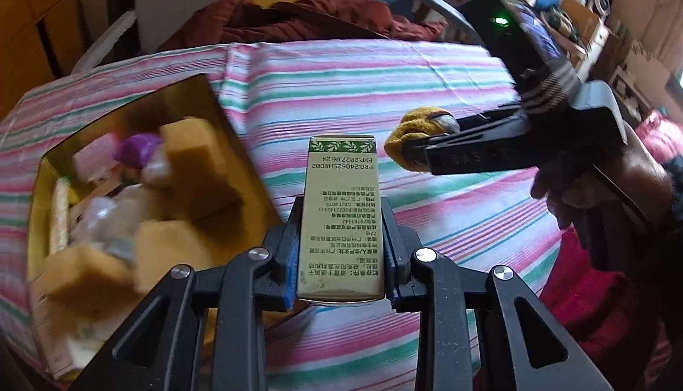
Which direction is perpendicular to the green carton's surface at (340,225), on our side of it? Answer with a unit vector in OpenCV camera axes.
(0.03, -0.42, -0.91)

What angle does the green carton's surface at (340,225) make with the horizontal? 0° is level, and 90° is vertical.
8 deg

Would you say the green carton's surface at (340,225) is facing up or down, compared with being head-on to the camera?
up

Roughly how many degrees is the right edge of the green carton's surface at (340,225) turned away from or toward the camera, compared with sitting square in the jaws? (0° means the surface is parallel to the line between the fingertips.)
away by 1 deg

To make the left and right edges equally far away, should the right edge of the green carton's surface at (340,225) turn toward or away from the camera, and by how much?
turn it toward the camera by 2 deg

